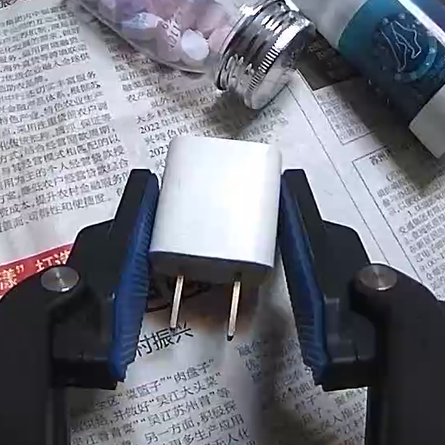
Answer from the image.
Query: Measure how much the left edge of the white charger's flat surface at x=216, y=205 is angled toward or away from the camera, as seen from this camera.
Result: 6° toward
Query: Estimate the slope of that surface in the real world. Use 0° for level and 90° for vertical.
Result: 2°
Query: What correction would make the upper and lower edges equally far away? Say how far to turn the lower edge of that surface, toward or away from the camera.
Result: Turn it 19° away from the camera
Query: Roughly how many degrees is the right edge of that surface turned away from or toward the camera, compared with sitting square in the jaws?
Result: 5° away
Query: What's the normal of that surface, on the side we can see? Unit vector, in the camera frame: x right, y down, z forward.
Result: (0.11, -0.29, -0.95)
